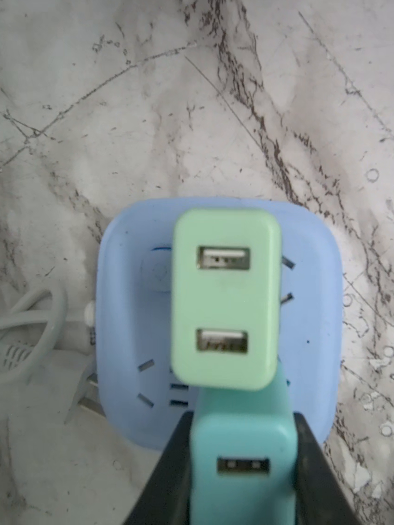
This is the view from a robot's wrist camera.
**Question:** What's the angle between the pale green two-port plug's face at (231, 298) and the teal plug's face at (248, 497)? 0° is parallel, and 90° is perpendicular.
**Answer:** 5 degrees

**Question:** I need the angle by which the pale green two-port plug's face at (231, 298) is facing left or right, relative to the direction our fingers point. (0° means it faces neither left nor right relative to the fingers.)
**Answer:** 9 degrees left

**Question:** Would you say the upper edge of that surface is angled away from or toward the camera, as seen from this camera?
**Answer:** toward

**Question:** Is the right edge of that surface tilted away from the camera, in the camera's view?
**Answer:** no

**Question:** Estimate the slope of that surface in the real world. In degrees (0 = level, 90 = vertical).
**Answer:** 0 degrees

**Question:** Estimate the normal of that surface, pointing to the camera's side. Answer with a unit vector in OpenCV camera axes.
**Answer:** [-0.26, 0.09, -0.96]

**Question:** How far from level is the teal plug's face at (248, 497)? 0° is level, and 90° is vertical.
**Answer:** 5 degrees

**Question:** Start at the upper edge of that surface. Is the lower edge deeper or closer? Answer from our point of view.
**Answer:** deeper

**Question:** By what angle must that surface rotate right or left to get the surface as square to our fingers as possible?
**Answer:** turn it 3 degrees right

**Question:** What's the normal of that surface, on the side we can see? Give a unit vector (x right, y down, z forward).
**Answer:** [-0.17, 0.11, -0.98]

